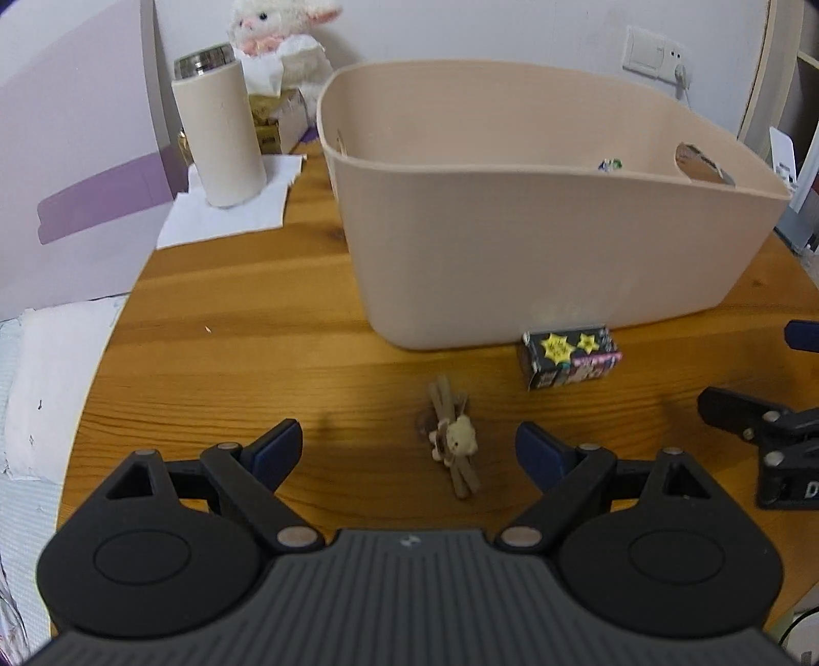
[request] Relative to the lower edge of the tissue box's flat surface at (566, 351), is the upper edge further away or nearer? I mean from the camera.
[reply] Further away
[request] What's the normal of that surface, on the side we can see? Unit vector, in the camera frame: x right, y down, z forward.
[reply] [-0.02, -0.60, -0.80]
